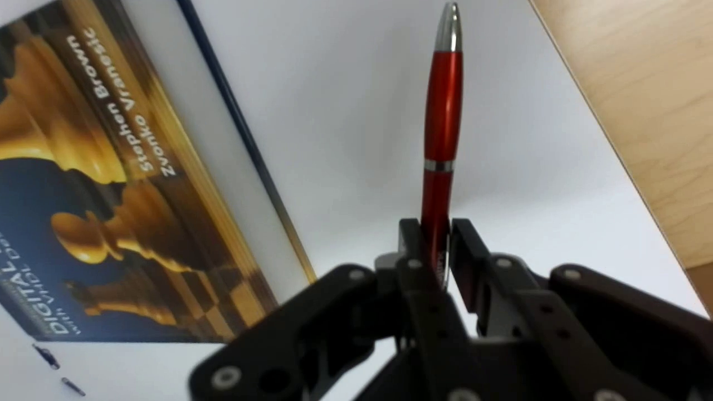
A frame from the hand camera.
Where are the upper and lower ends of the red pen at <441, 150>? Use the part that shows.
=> <450, 3> and <432, 284>
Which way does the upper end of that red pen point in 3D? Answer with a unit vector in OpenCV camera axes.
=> (-0.02, -0.91, -0.42)
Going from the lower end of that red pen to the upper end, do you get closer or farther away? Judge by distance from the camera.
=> closer
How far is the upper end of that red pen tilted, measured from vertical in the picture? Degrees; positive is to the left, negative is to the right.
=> -4
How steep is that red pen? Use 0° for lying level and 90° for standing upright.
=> 7 deg
